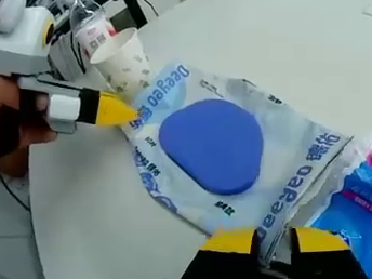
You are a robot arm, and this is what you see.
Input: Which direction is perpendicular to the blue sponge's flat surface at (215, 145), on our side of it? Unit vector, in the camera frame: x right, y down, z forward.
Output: (-0.46, -0.53, -0.71)
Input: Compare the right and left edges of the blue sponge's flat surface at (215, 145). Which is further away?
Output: left
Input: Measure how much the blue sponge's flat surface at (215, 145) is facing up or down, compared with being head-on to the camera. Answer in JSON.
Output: {"direction": "up", "degrees": 33}
